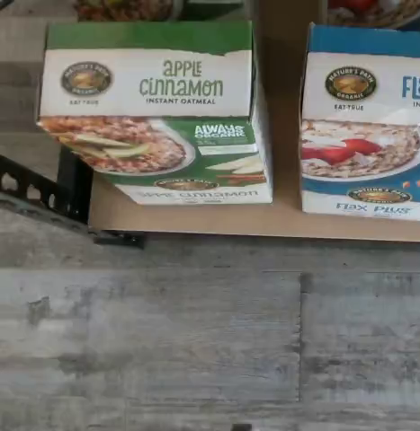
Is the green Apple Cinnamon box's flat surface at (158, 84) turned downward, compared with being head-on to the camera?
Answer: No.
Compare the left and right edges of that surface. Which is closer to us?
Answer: Right.
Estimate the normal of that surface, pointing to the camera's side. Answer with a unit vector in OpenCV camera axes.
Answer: [-0.16, -0.22, -0.96]
